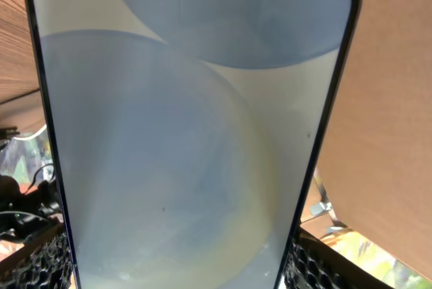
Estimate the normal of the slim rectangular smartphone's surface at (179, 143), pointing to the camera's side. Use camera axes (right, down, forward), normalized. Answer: (0.08, 0.36, -0.93)
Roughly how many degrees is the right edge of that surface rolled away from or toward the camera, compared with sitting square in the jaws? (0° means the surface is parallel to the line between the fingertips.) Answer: Toward by 2 degrees
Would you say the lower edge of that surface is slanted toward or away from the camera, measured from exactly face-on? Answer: Away
